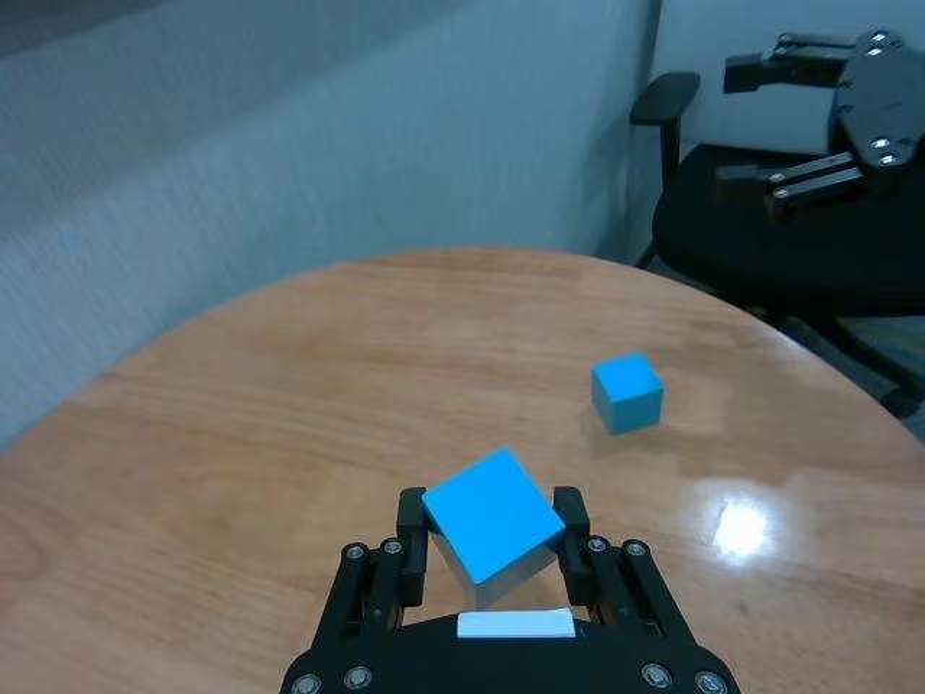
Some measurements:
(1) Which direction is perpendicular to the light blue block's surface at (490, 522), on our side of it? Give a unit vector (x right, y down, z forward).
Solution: (-0.08, -0.67, -0.74)
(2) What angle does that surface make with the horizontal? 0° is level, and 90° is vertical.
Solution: 6°.
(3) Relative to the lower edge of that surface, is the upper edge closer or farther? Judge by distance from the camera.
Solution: Farther.
